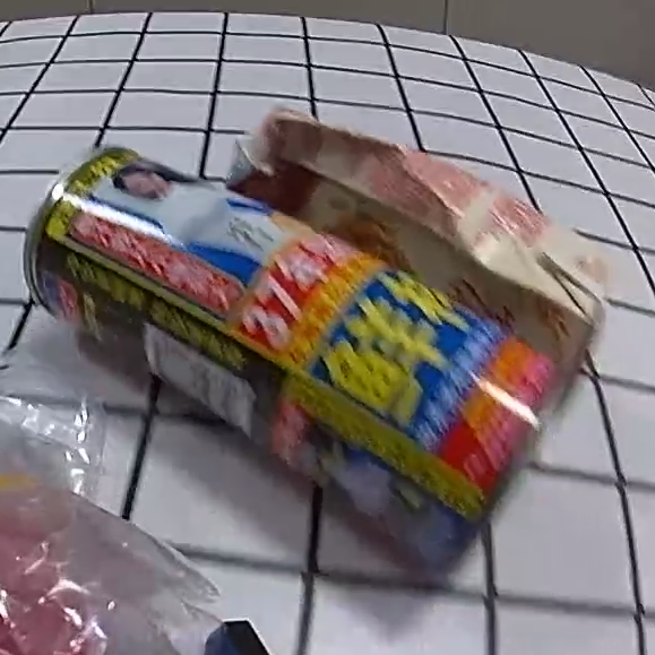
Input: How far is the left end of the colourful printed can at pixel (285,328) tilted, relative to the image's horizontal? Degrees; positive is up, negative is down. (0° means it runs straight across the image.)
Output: 32
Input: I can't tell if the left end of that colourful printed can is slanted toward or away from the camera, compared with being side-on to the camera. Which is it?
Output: Away
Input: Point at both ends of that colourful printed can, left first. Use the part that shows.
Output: (45,195) and (508,484)
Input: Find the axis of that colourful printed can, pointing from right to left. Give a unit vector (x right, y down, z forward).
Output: (-0.82, -0.49, 0.29)
